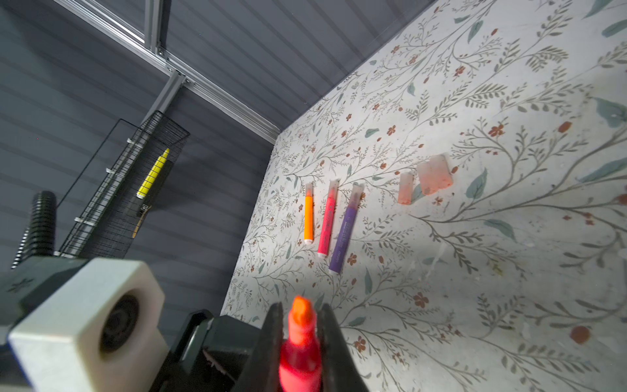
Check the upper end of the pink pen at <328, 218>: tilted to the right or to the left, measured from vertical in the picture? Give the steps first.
Ends: upper <335, 180>; lower <321, 258>
Result: To the right
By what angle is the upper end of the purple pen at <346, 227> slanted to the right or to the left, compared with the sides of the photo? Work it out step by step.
Ends: upper <358, 185>; lower <334, 272>
Result: 16° to the right
